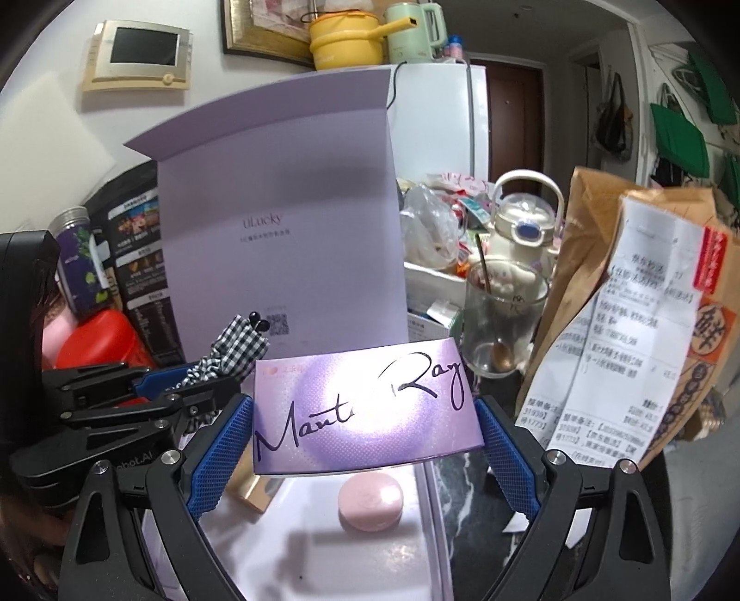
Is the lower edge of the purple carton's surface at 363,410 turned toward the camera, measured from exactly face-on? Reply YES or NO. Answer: YES
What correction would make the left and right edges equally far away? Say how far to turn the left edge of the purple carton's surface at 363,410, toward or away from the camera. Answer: turn it 3° toward the camera
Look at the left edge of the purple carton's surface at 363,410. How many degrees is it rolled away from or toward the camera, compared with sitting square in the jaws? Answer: 3° away from the camera
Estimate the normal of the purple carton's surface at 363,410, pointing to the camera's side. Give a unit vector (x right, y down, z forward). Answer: (-0.03, -0.62, -0.78)
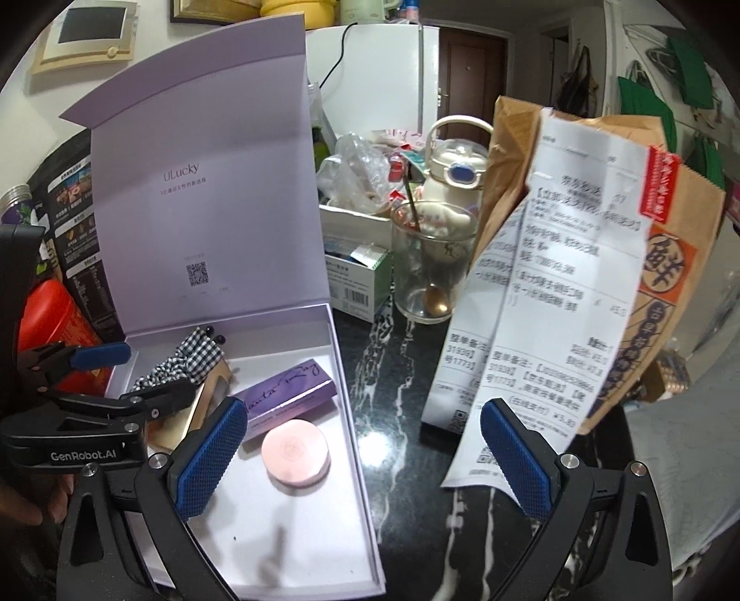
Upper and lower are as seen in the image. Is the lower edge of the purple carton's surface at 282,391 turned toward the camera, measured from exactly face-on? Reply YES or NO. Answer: YES
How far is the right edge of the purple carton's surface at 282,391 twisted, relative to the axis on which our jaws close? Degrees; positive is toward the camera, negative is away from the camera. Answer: 15
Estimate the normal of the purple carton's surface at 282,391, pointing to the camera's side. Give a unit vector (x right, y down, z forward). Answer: (-0.24, -0.90, -0.35)
